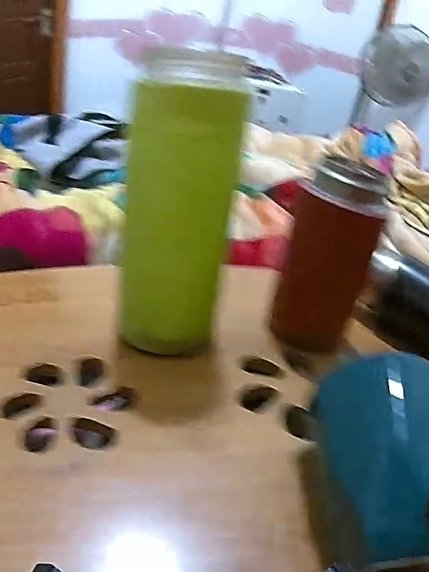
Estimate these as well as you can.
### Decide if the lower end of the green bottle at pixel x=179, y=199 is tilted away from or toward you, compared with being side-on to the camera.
Away

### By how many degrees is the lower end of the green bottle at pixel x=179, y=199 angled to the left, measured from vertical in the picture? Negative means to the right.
8

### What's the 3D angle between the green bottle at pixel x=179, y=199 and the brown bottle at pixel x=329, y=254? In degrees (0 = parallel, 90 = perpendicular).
2°

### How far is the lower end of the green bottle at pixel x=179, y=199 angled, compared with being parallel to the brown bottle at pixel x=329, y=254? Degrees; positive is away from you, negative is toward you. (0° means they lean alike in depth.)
0

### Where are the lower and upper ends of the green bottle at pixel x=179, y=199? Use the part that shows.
x=160, y=353 and x=201, y=50

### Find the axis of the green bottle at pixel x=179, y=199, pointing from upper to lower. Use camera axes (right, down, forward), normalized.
(-0.16, 0.86, 0.48)

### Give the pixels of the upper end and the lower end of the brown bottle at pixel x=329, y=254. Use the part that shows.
x=355, y=161 and x=299, y=349

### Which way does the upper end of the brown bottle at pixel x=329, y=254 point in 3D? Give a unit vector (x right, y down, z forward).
(0.13, -0.86, -0.49)

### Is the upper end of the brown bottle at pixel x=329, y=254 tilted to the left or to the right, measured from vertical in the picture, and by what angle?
Right by 17°

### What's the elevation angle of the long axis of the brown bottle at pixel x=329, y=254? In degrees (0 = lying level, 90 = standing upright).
89°

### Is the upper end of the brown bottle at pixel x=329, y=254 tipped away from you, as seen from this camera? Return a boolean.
False

